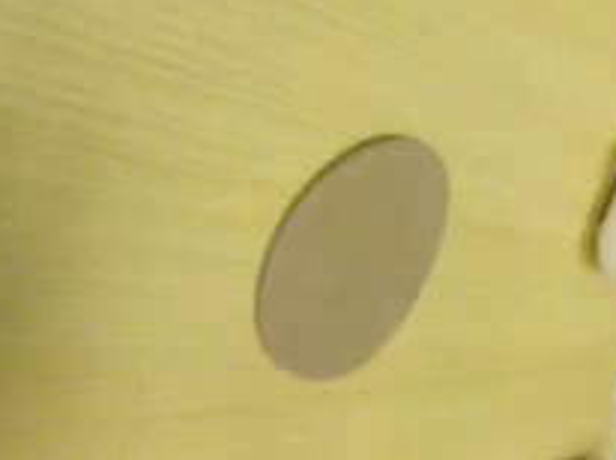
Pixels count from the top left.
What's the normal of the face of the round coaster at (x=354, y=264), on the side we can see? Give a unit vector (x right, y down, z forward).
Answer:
x=0.71, y=0.34, z=-0.62
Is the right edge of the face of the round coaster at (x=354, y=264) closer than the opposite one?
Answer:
No
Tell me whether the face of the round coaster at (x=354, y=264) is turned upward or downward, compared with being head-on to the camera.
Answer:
Down
